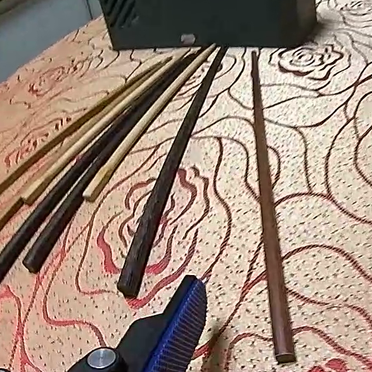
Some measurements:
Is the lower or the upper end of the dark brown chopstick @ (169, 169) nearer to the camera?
lower
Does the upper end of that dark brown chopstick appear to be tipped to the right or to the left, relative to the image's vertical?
right
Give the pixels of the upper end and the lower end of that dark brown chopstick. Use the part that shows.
(223, 46) and (125, 296)
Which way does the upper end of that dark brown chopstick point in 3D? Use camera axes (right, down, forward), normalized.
[0.22, -0.67, 0.71]
